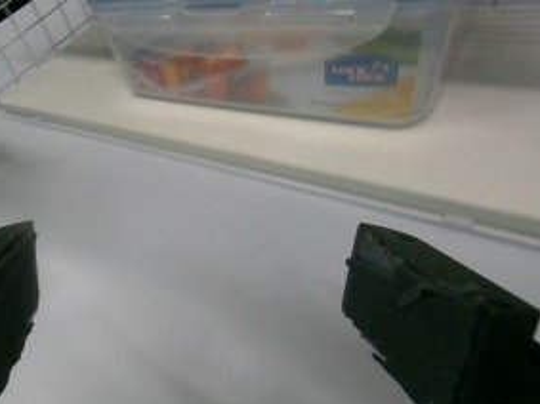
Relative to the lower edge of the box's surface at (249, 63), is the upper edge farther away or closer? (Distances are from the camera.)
Closer.
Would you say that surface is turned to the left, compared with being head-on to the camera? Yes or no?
Yes.
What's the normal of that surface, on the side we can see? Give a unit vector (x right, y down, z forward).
(-0.40, 0.79, -0.46)
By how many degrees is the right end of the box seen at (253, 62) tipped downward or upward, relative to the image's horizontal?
4° down.
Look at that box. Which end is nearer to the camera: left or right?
Right.
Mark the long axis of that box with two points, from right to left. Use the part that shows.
(442, 77) and (90, 50)
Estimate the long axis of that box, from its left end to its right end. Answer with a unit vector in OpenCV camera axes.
(0.91, 0.26, -0.31)
